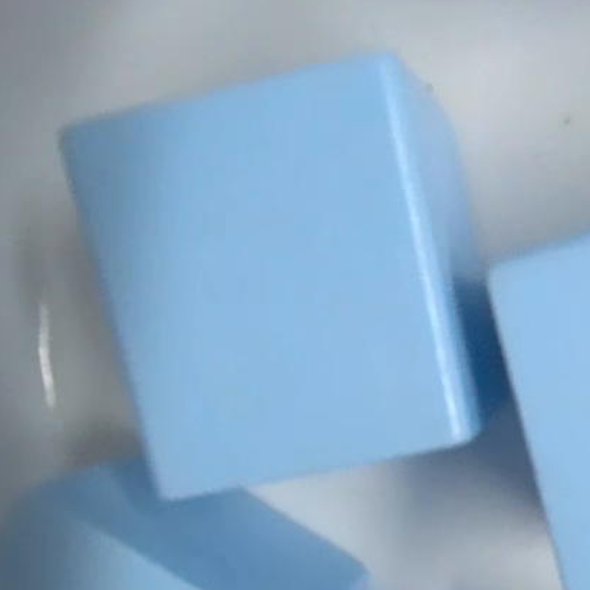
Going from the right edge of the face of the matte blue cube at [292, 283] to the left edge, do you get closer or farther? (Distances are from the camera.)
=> farther
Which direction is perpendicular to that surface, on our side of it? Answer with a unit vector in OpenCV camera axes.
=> [-0.32, 0.02, -0.95]
